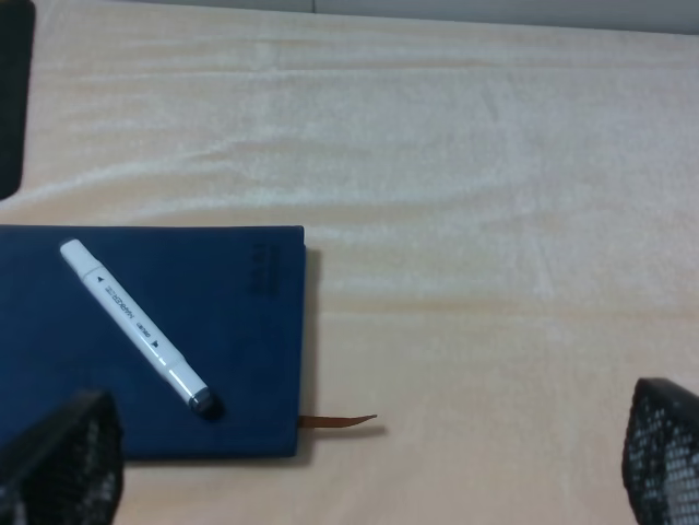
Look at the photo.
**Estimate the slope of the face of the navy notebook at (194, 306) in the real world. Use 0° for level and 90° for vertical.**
2°.

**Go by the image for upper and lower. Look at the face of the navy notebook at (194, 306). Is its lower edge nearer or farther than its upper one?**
Nearer.

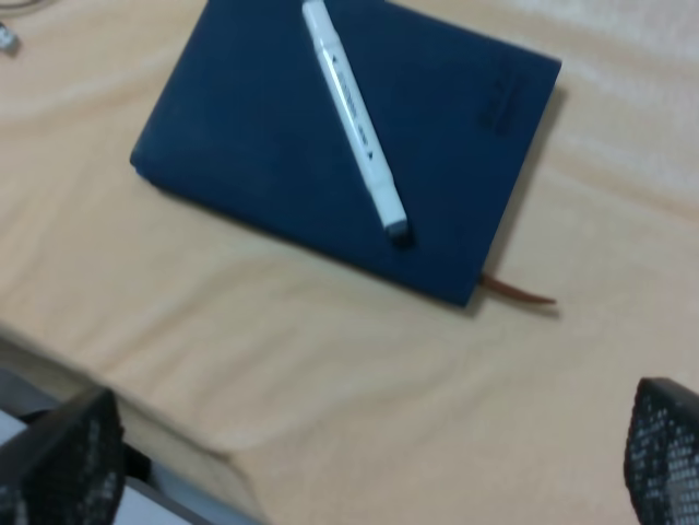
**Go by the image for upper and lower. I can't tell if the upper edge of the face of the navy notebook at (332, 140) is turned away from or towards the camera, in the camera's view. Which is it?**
Away from the camera.

